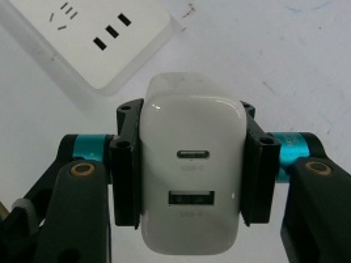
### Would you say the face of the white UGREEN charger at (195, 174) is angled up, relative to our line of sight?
No.

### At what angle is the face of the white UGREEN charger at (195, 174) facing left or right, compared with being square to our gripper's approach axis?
1 degree left.

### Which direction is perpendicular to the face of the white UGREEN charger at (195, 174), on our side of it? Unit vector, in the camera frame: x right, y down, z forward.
[0.06, 0.32, -0.95]

